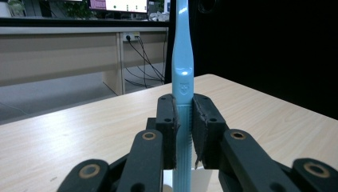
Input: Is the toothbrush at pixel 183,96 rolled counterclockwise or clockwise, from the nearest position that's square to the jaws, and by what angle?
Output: 1 degree counterclockwise.
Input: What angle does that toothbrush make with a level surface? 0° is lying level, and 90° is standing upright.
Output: 71 degrees.
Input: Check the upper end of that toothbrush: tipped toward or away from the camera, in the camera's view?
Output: Toward.
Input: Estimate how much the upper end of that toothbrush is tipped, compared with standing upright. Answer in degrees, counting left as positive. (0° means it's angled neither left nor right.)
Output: 8
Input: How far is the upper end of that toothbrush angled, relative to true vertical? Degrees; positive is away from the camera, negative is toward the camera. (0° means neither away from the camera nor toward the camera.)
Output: 18
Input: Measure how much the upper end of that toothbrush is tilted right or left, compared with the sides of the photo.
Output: 1 degree left.
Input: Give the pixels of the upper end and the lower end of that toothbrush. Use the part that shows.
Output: 182,0 and 184,191
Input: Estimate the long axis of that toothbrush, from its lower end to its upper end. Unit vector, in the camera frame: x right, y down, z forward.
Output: (-0.02, -0.99, -0.13)
